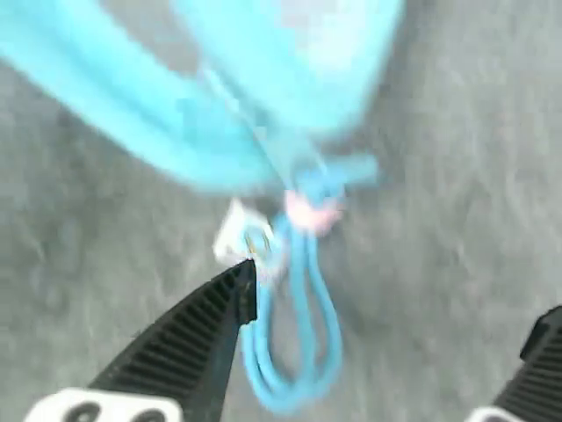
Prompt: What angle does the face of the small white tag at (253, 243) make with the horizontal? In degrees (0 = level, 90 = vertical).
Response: 2°

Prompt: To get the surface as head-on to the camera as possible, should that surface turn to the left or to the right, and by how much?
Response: 0°

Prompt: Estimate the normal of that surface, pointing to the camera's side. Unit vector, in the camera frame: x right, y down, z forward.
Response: (0.07, 0.04, -1.00)

